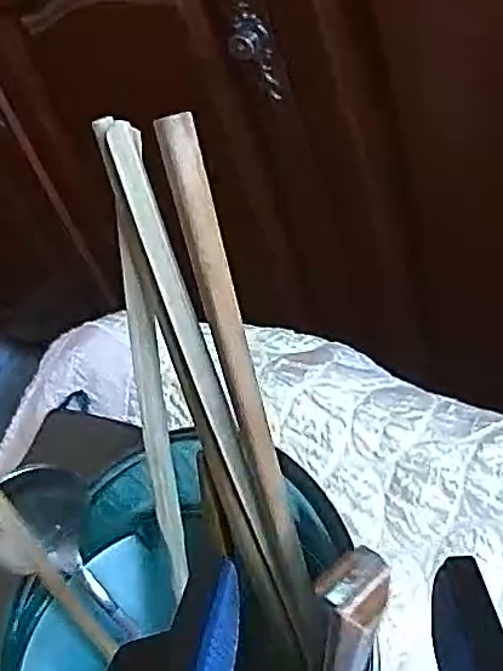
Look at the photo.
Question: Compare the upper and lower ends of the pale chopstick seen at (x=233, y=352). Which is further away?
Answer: Lower

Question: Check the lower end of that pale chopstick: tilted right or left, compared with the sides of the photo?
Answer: Right

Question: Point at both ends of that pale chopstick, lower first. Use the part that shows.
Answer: (x=298, y=589) and (x=173, y=114)

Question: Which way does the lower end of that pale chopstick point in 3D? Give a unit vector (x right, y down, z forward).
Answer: (0.23, 0.92, 0.32)

